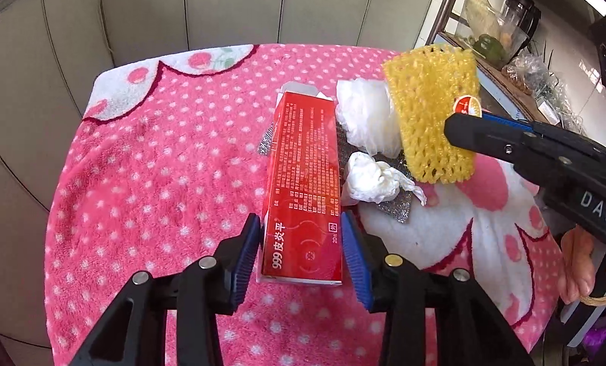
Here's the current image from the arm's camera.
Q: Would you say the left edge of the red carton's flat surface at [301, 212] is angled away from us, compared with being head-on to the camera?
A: no
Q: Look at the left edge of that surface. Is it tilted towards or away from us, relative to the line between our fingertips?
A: towards us
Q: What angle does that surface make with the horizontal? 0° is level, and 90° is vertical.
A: 5 deg
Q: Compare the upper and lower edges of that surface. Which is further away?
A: the upper edge
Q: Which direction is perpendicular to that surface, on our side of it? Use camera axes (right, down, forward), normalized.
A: (0.23, -0.50, -0.83)
